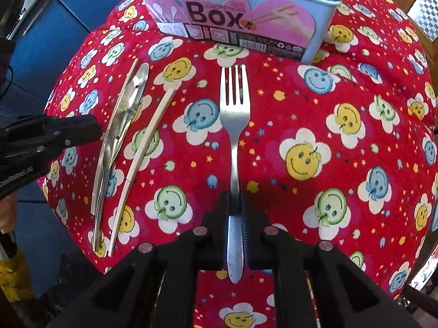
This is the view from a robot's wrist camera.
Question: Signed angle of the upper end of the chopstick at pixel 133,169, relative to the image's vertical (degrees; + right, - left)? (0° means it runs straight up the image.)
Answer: 21

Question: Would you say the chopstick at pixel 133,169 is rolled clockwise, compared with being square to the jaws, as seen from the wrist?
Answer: Yes

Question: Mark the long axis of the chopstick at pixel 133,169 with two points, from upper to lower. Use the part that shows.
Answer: 173,87 and 109,256

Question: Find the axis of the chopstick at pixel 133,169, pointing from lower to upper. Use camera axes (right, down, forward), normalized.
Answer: x=0.41, y=-0.91, z=0.01

